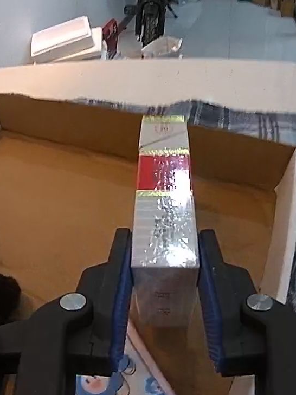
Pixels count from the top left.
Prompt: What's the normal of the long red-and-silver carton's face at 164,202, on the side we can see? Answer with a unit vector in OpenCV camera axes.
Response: x=-0.07, y=-0.65, z=-0.76

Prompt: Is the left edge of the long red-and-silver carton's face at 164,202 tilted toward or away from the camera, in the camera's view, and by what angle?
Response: Away by 3°.

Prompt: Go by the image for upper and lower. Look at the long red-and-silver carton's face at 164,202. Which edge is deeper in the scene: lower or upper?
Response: Upper.

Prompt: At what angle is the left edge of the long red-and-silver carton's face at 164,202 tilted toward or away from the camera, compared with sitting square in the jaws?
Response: Away by 3°.

